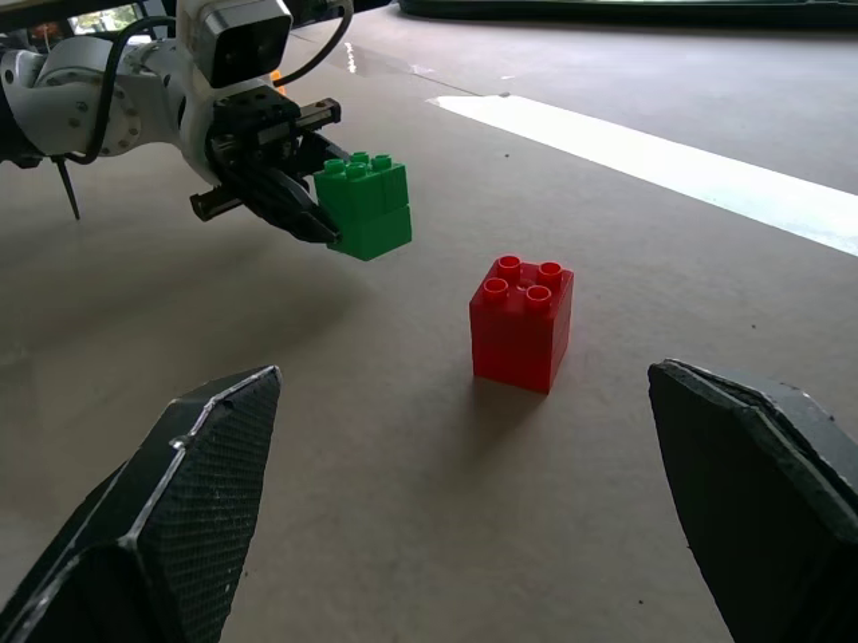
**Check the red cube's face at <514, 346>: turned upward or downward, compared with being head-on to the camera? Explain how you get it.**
Normal (right, down, forward): x=-0.43, y=0.64, z=-0.63
Result: Down

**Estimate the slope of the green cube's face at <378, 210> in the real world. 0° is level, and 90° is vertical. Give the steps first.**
Normal (right, down, forward): x=0.56, y=0.44, z=-0.70
Up: x=-0.11, y=-0.75, z=-0.66
Result: 86°

